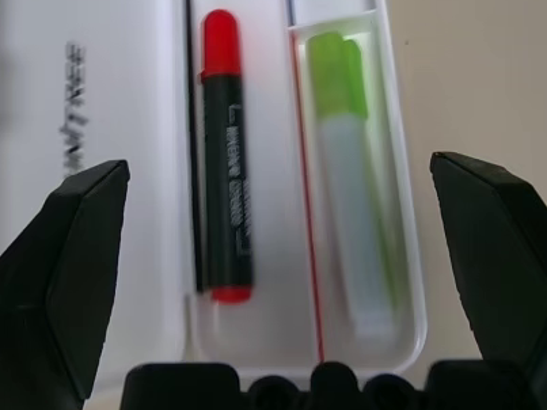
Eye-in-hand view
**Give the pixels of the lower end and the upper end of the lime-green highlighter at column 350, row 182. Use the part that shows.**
column 372, row 338 and column 329, row 32

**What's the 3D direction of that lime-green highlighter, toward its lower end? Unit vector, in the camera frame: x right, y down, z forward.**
(0.12, 0.99, 0.00)

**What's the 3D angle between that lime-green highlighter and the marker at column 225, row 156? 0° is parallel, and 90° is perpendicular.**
10 degrees

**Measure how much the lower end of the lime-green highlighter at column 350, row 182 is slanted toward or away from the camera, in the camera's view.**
2 degrees toward

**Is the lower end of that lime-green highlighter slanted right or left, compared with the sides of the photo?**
right

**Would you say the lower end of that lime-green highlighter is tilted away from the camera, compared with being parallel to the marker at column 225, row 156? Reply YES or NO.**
YES

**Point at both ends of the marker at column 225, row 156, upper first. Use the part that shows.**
column 219, row 10 and column 231, row 303

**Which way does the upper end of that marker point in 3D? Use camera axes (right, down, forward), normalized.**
(-0.06, -0.98, 0.17)

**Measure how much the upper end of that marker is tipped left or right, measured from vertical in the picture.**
2 degrees left

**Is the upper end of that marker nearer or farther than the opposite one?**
farther

